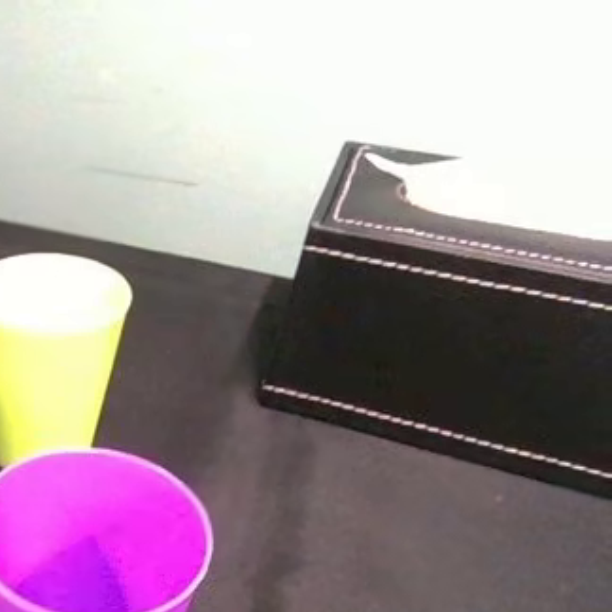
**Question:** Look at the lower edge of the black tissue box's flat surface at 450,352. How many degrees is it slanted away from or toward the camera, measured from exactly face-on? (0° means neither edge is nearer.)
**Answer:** 29° away from the camera.

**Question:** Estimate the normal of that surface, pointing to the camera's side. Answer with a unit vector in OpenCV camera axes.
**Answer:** x=-0.14, y=0.44, z=-0.89

